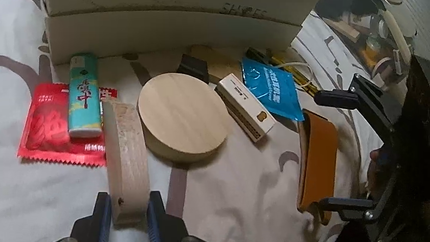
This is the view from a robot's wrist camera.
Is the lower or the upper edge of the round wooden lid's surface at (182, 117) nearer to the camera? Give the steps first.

Normal (right, down, forward): [0.44, -0.52, -0.74]
Result: lower

